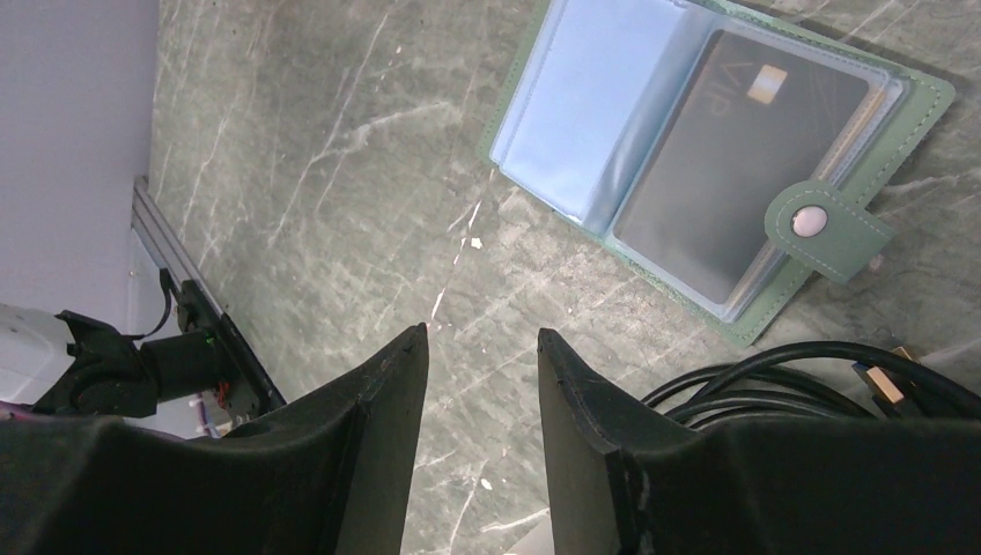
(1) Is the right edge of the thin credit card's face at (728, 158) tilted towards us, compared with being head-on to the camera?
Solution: Yep.
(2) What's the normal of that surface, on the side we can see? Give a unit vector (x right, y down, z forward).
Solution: [-0.66, 0.14, -0.74]
